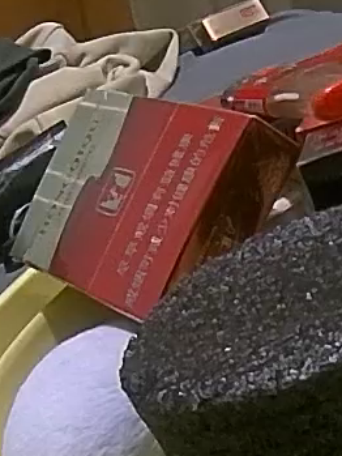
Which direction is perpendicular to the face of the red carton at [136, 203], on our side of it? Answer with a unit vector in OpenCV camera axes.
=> [-0.70, -0.34, -0.63]
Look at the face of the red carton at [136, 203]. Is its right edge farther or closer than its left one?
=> closer
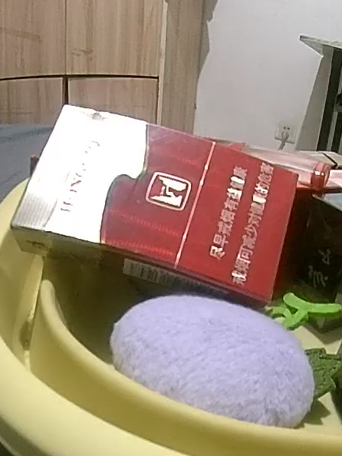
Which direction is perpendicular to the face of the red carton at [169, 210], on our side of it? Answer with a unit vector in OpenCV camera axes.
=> [0.13, -0.43, -0.89]
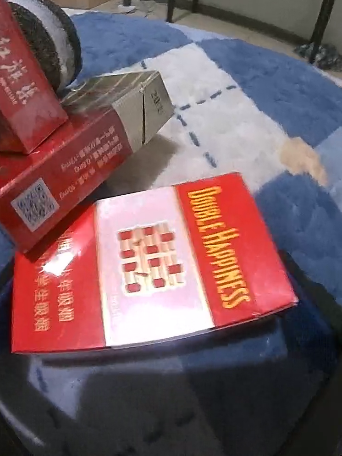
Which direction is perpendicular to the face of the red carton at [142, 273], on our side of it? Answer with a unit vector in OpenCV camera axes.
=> [-0.04, -0.51, -0.86]
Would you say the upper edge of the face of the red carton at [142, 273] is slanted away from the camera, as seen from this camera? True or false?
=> true
